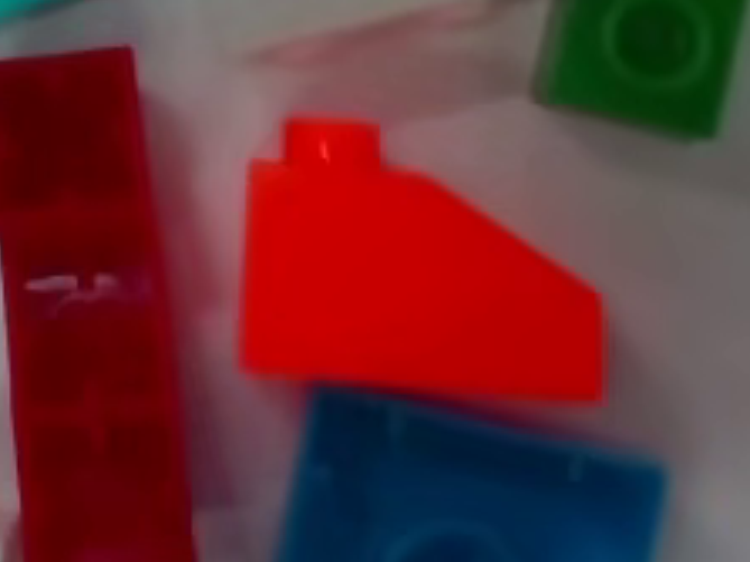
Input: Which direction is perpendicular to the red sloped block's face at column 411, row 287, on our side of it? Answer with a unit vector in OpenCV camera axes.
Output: [0.10, 0.12, -0.99]
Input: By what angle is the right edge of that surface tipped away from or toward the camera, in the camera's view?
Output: 7° away from the camera
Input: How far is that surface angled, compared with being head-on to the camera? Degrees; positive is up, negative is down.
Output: -7
